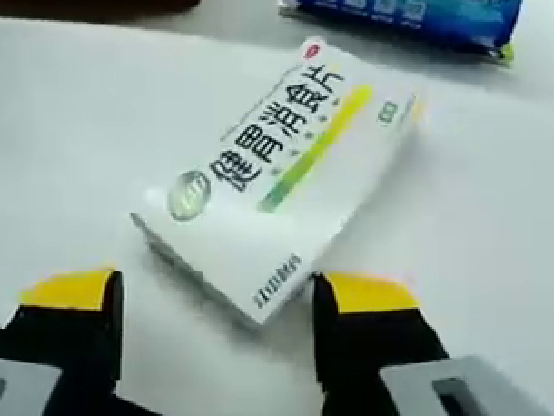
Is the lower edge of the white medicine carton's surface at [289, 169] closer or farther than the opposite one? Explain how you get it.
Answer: Normal (right, down, forward): (0.03, -0.41, -0.91)
Result: closer
